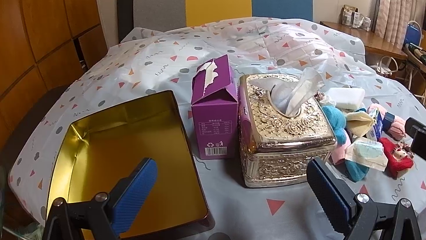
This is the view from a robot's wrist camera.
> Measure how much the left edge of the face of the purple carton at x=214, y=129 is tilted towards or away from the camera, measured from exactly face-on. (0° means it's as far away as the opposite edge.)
towards by 3°
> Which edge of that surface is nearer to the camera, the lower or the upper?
upper
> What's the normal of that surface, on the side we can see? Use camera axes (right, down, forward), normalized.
x=0.03, y=0.67, z=-0.74
